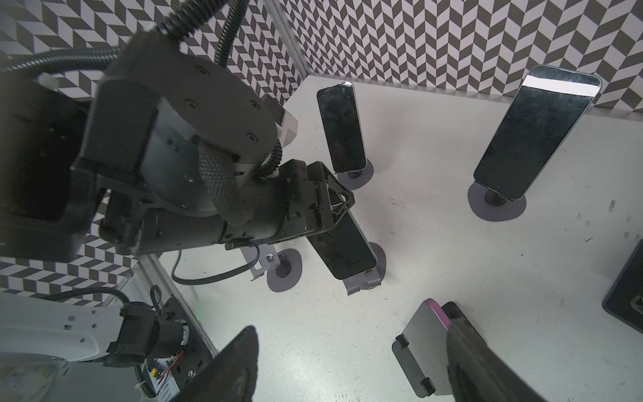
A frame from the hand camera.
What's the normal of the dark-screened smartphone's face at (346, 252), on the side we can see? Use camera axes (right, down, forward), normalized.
[-0.12, 0.45, -0.88]

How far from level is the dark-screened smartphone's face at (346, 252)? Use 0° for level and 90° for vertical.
60 degrees.

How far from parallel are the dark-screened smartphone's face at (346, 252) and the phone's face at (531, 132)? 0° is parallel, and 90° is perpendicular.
45 degrees.

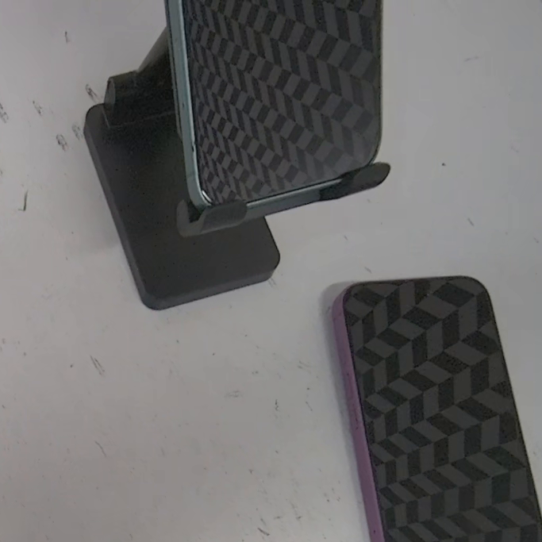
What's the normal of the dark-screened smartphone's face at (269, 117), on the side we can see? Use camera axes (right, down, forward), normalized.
[0.49, -0.03, -0.87]

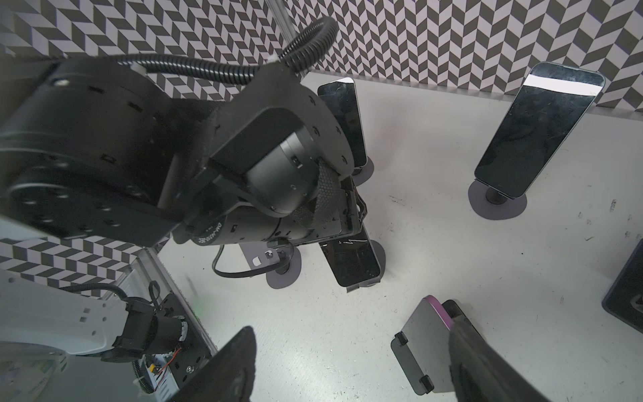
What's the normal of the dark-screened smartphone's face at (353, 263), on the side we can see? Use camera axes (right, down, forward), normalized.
[-0.12, 0.34, -0.93]

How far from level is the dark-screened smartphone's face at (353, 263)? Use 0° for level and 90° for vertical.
54 degrees.

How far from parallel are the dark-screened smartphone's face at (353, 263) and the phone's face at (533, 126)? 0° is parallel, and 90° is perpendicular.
46 degrees.

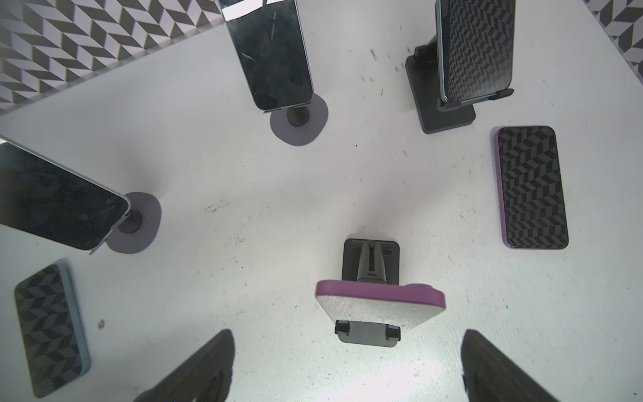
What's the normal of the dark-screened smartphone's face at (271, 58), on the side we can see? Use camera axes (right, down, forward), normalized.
[0.02, 0.60, -0.80]

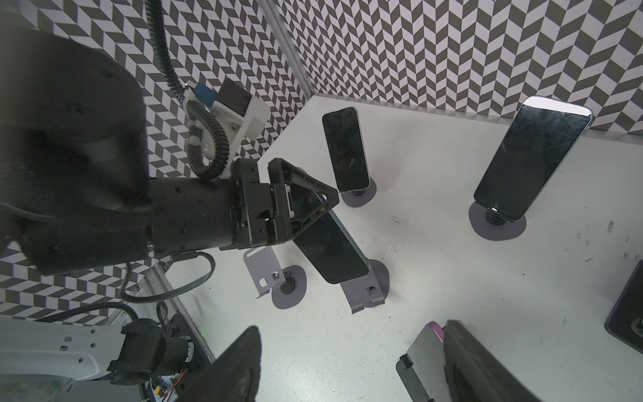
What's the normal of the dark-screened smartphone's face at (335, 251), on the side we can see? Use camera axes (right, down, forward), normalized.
[-0.24, 0.51, -0.82]

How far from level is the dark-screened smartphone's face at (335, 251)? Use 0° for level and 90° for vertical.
64 degrees.

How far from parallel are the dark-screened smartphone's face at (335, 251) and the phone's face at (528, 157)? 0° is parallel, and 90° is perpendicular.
39 degrees.

